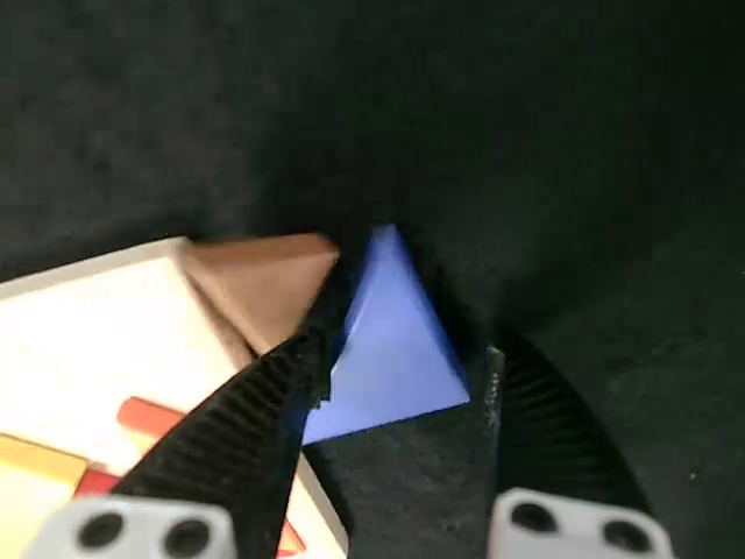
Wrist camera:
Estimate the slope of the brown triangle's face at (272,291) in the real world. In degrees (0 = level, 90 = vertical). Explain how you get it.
Normal (right, down, forward): x=0.30, y=0.63, z=-0.71
Up: x=0.01, y=0.55, z=-0.84
Result: 19 deg
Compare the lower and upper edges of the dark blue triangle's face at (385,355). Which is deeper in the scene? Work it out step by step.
Normal (right, down, forward): x=-0.02, y=0.54, z=-0.84
Result: lower
